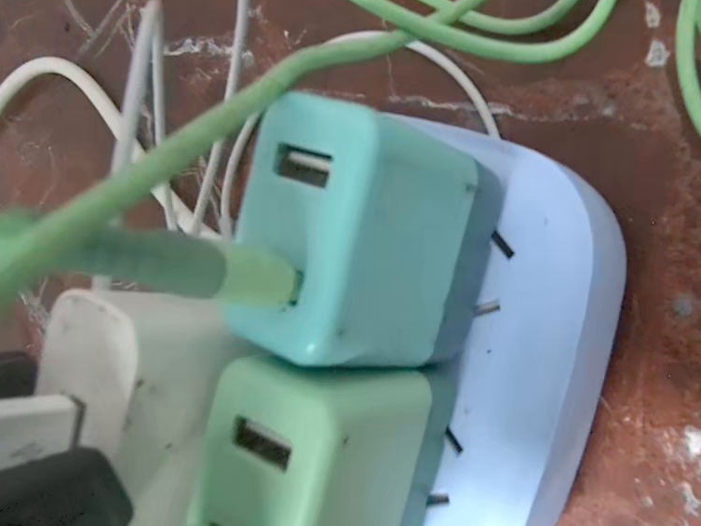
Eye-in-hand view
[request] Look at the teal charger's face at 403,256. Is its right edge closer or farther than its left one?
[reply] farther
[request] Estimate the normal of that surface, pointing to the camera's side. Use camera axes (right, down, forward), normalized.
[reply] x=0.68, y=0.23, z=-0.70
